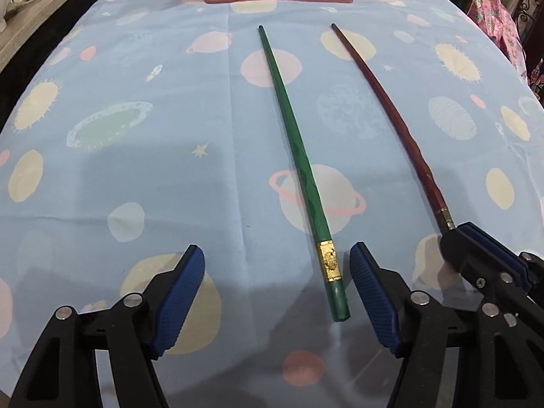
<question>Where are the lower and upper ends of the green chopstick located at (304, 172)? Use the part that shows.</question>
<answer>(342, 321) and (259, 26)</answer>
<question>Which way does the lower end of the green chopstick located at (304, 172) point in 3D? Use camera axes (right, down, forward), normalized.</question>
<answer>[0.18, 0.90, -0.38]</answer>
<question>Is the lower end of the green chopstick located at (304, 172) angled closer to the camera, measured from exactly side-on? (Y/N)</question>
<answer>Y</answer>
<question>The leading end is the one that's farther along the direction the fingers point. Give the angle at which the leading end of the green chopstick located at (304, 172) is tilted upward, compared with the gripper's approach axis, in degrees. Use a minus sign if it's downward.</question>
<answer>46</answer>
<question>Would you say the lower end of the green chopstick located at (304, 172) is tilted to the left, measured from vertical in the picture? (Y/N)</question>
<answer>N</answer>
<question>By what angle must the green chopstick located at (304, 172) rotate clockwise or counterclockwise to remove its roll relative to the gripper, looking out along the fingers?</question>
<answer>Turn it 15° CW.</answer>
